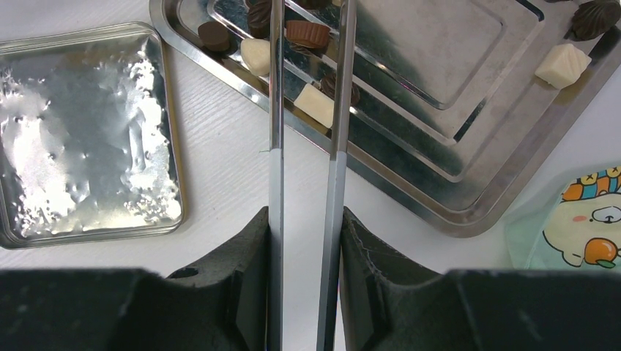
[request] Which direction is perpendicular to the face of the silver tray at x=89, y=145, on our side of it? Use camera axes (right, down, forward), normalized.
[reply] x=-0.06, y=0.06, z=-1.00
